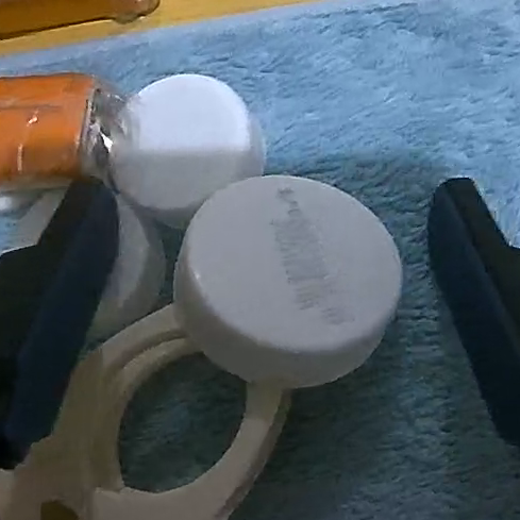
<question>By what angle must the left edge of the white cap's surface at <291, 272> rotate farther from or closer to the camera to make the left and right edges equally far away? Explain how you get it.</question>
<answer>Normal (right, down, forward): [-0.01, -0.38, -0.93]
Result: turn it 2° farther from the camera</answer>
